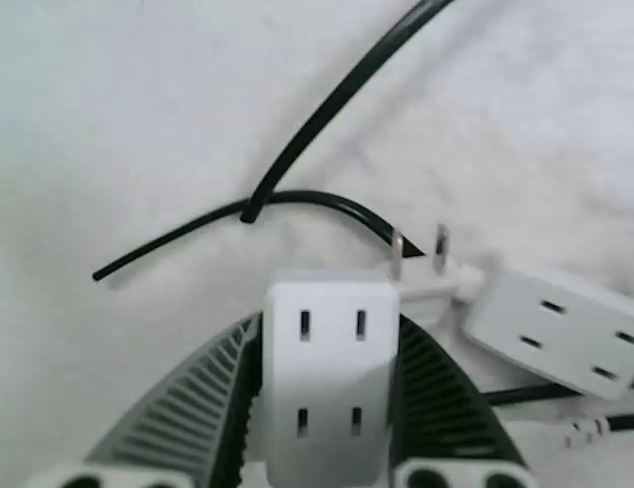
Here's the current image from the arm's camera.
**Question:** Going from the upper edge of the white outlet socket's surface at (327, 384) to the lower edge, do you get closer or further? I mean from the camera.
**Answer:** Further

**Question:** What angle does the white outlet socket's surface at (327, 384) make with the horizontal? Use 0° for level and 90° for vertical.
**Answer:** 14 degrees

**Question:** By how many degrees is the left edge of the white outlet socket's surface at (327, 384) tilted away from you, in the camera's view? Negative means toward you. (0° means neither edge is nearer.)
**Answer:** -3

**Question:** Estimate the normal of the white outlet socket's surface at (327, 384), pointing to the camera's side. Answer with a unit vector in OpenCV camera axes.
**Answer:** x=0.03, y=0.13, z=-0.99

